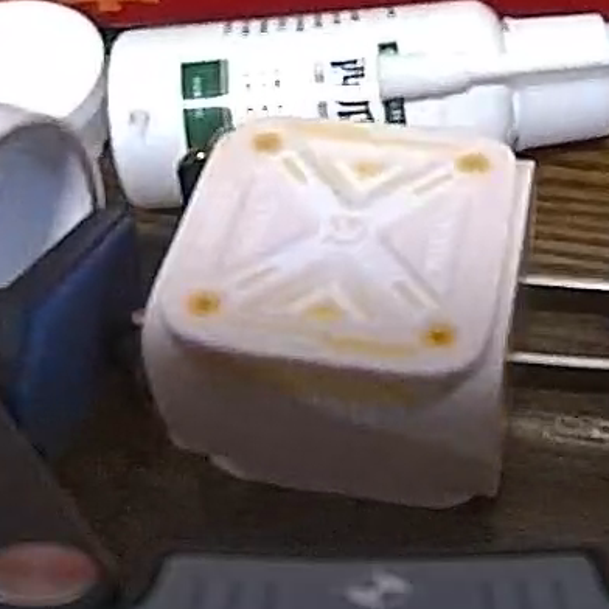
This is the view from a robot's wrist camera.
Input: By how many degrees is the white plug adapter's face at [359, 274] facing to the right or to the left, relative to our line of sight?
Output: Left by 4 degrees
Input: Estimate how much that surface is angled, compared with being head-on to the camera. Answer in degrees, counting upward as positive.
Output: 37
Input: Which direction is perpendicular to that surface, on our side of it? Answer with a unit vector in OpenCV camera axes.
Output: (-0.08, -0.59, -0.81)
